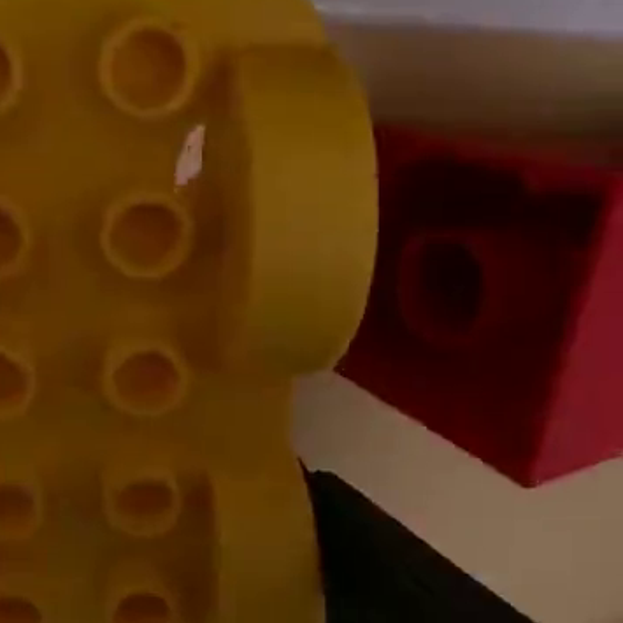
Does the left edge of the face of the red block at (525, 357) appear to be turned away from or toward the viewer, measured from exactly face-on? away
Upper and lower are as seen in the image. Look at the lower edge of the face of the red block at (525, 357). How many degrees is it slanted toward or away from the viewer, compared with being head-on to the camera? 7° away
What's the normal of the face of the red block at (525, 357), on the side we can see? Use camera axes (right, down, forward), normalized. (-0.71, 0.07, -0.70)
